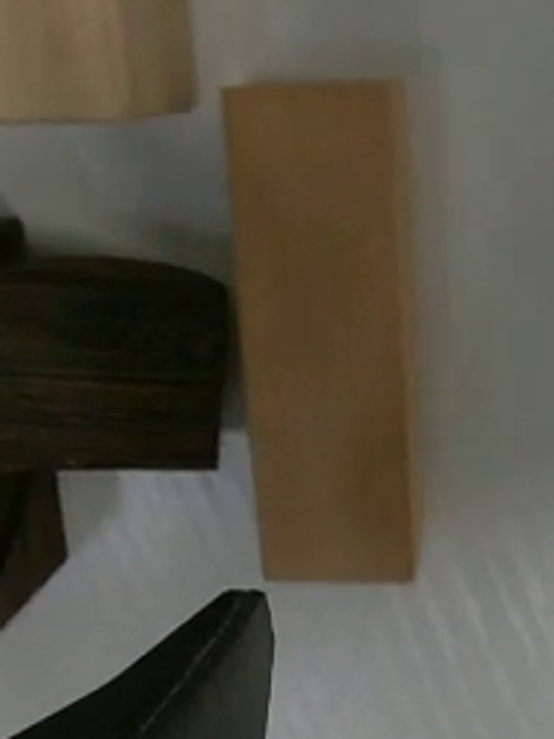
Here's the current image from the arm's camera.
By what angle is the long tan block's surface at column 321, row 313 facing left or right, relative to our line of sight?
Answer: Left by 10 deg
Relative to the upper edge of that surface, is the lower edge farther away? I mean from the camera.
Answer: Yes
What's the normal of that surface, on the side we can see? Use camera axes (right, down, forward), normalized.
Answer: x=-0.20, y=0.25, z=-0.95
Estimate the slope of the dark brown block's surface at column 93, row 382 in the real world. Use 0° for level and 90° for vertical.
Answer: 19 deg
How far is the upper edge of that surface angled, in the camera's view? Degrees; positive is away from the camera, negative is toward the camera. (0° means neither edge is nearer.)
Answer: -11
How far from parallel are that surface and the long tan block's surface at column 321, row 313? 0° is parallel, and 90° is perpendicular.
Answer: 18 deg
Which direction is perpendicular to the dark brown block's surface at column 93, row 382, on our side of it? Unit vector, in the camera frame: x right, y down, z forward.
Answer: x=0.10, y=0.19, z=-0.98
